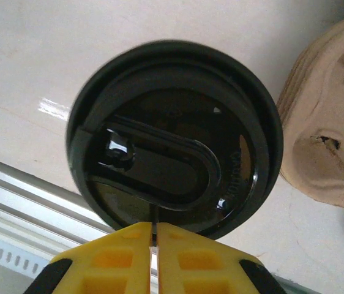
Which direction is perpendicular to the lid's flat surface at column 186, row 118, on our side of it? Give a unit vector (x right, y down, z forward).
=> [0.06, 0.27, -0.96]
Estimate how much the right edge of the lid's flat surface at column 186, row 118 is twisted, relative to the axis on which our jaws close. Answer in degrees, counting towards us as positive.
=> 1
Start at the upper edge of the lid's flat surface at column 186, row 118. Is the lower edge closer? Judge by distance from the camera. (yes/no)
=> No.
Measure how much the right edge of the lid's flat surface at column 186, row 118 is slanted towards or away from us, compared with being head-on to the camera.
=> 7 degrees away from us.
